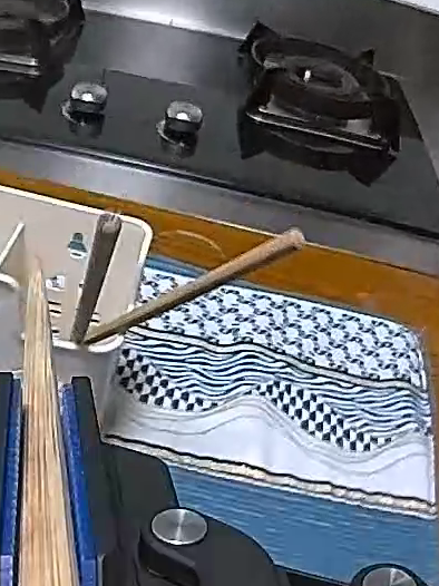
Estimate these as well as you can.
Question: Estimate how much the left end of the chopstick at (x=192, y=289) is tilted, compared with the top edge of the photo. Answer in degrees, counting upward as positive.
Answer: -26

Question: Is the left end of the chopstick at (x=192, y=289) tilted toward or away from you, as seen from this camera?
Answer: Away

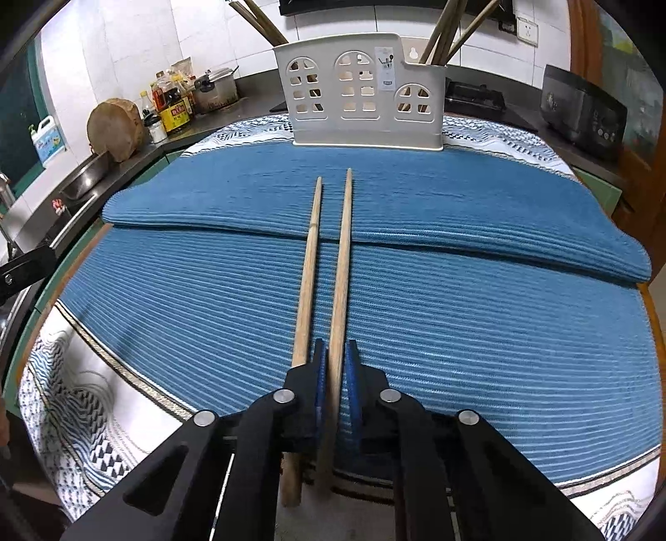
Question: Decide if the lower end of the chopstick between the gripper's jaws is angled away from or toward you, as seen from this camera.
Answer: Toward

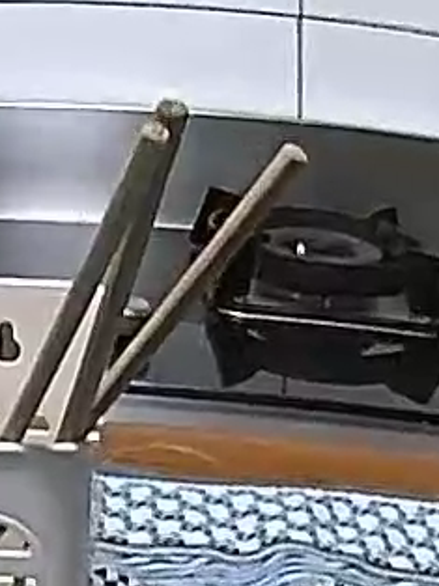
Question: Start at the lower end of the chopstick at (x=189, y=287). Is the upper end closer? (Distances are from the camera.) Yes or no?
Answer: Yes

